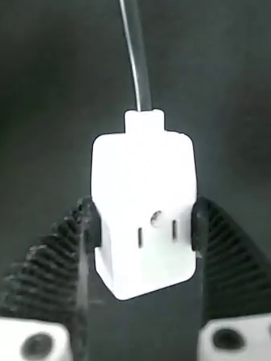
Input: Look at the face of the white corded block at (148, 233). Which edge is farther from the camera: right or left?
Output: the right edge
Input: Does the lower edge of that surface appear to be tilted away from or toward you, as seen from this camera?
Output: away from me
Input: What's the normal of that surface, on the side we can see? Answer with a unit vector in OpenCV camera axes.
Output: x=0.30, y=0.22, z=-0.93
